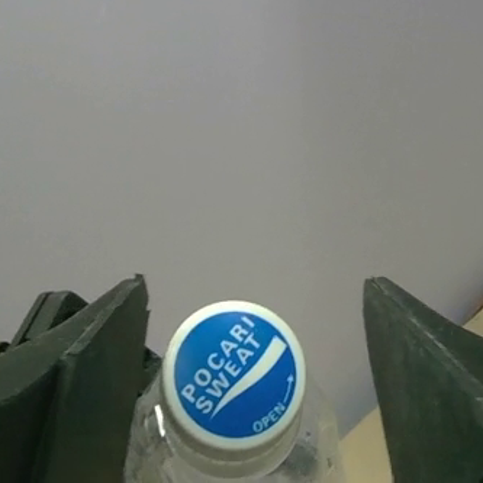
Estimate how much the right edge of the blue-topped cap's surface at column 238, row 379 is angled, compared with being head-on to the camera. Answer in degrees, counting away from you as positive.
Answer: -1
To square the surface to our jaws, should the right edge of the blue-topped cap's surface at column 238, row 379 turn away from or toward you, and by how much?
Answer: Turn it 1 deg toward me.
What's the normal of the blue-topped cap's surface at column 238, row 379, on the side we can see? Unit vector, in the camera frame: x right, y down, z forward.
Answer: [-0.01, -0.13, -0.99]
